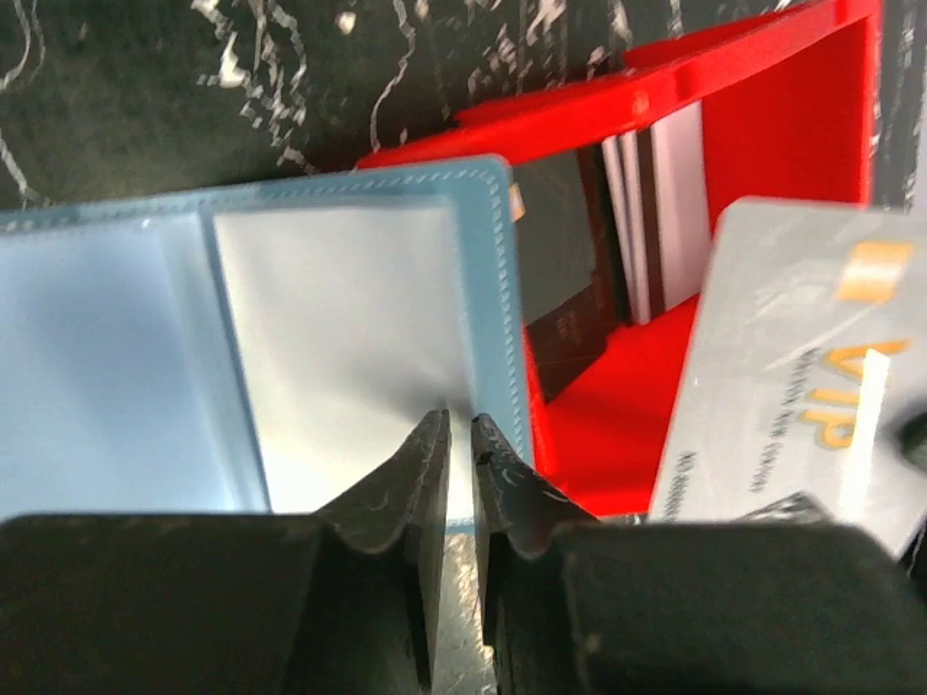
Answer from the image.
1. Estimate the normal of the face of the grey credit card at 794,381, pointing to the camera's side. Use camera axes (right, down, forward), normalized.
[-0.31, 0.47, -0.83]
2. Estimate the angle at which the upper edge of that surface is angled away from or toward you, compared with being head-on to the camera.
31° toward
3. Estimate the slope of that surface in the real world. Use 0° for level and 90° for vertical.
59°
